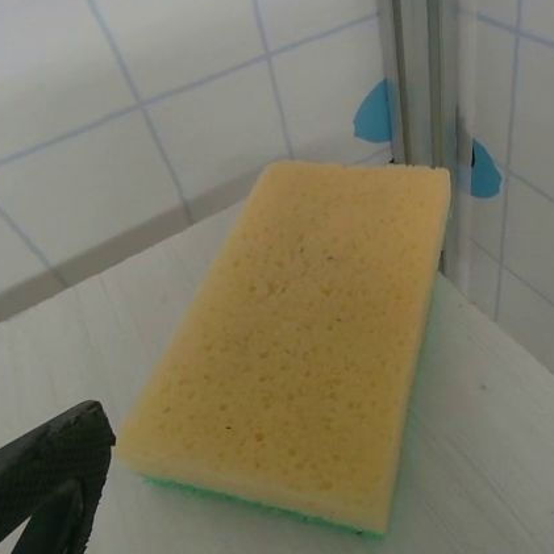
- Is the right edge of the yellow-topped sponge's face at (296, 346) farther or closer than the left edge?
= closer
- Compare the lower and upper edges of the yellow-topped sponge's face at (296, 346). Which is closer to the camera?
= lower
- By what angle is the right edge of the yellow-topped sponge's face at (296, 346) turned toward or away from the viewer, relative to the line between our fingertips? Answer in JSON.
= {"direction": "toward", "degrees": 8}
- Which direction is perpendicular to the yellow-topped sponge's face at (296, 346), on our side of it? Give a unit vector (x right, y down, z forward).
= x=-0.24, y=-0.63, z=-0.74
